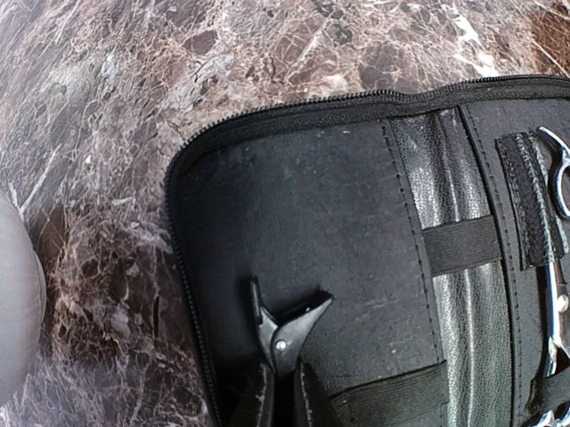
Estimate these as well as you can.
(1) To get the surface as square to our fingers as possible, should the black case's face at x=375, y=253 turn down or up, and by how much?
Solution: Turn it down by 32°.
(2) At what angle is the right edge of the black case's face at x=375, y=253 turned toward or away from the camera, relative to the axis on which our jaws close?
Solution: Toward by 5°.
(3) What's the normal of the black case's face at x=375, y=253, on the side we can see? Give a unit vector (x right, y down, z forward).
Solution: [-0.08, -0.14, -0.99]
